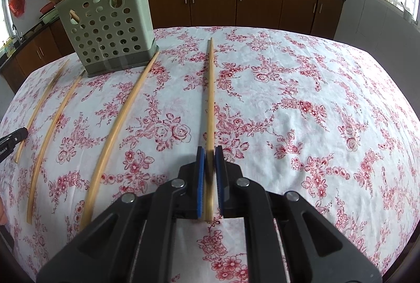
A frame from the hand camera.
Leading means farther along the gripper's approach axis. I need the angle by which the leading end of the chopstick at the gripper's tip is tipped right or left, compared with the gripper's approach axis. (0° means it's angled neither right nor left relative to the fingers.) Right by 1°
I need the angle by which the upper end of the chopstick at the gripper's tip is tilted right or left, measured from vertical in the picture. Right by 1°
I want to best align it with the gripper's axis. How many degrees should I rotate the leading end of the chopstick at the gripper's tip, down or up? Turn it down by 34°
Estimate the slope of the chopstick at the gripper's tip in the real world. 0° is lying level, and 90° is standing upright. 2°
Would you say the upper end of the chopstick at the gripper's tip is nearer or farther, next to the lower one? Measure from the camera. Farther
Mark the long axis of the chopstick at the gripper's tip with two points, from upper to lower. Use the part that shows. (211,37) and (208,221)
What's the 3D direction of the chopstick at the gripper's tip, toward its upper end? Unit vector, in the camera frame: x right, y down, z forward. x=0.02, y=-0.86, z=0.52
